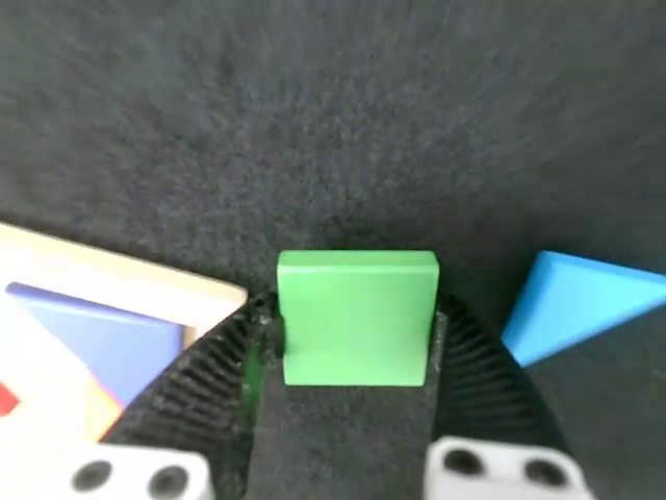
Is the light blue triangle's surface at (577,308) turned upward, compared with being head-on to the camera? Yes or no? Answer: No.
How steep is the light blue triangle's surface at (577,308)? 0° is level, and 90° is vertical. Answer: 1°.
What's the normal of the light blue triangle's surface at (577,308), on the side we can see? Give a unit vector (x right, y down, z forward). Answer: [-0.01, 0.45, -0.89]
